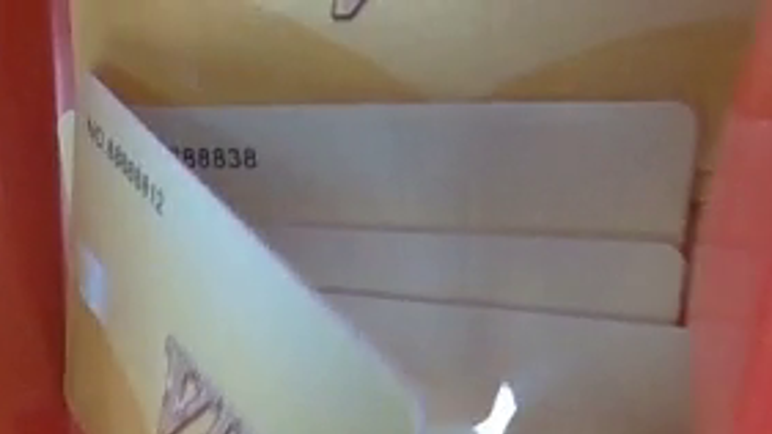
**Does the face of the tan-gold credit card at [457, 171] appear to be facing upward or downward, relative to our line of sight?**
Downward.

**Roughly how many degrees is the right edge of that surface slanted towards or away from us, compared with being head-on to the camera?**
12° towards us.

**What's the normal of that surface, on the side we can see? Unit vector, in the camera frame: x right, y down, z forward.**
[-0.26, 0.17, -0.95]

